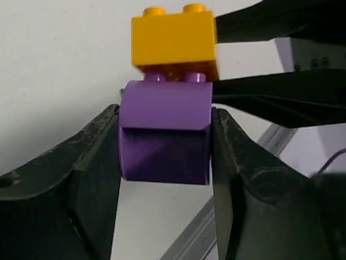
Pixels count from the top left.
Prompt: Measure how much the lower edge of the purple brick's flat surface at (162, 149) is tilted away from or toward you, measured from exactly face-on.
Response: 24 deg away

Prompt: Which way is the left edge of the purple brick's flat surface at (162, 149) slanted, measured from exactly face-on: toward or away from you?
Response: Away

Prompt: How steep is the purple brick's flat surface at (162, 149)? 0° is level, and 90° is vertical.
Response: 61 deg

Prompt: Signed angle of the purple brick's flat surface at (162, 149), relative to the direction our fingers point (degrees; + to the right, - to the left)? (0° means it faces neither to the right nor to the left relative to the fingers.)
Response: -8

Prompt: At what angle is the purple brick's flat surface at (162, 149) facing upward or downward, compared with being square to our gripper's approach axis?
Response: 38 deg up

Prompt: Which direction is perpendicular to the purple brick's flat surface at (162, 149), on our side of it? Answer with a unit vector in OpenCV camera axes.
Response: (-0.14, 0.36, -0.92)

